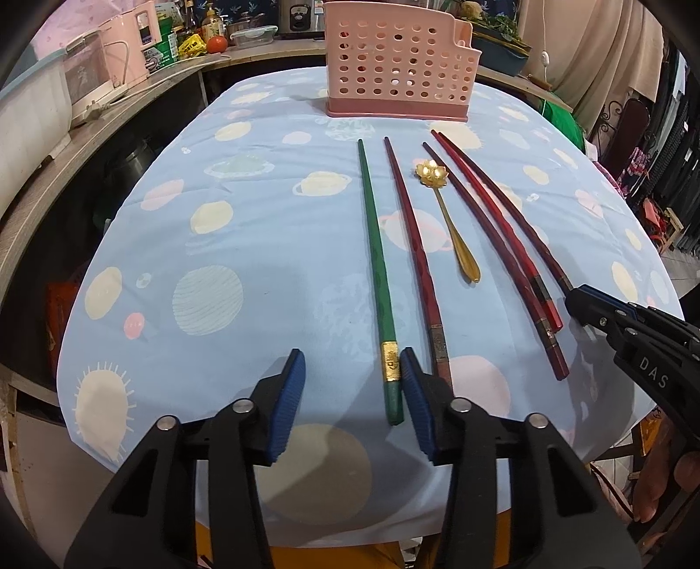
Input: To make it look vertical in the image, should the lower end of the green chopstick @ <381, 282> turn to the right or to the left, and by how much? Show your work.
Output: Ends: lower <396, 425>; upper <359, 140>
Result: Turn it left by 7°.
